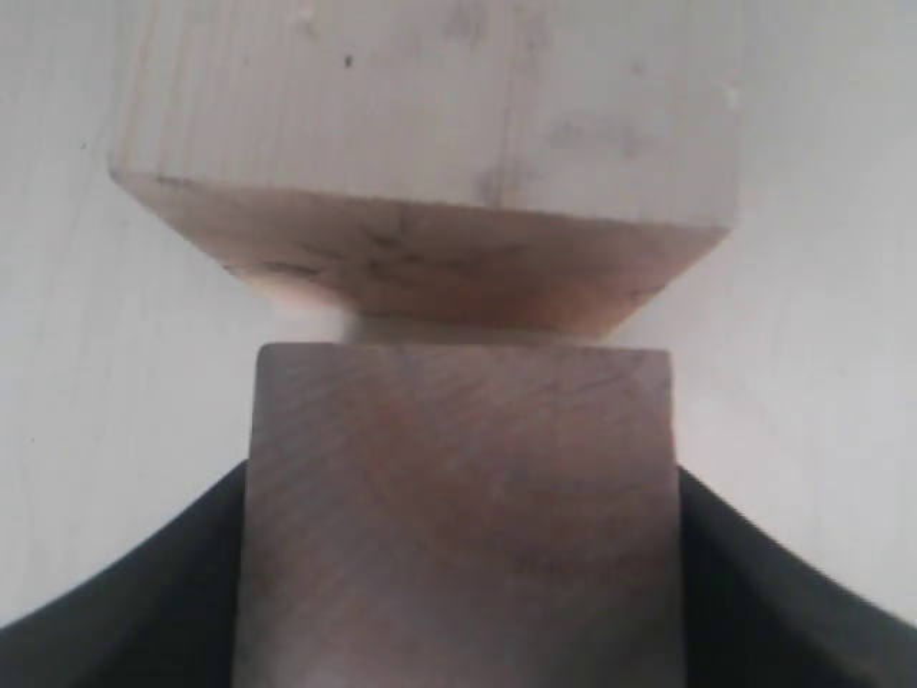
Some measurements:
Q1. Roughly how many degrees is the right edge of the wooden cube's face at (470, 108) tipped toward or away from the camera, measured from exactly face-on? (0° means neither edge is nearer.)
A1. Away by 1°

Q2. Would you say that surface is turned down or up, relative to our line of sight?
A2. Up

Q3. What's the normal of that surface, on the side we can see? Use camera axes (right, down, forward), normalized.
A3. [0.00, -0.11, -0.99]

